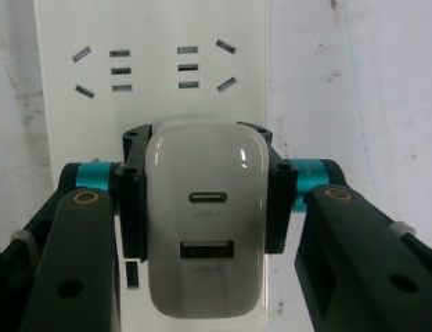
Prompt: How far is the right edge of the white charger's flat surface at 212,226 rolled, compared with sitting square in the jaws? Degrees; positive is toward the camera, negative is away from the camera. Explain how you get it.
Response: Normal (right, down, forward): (0.13, 0.17, -0.98)
Line between the fingertips: (0.99, 0.01, 0.16)
Result: 1

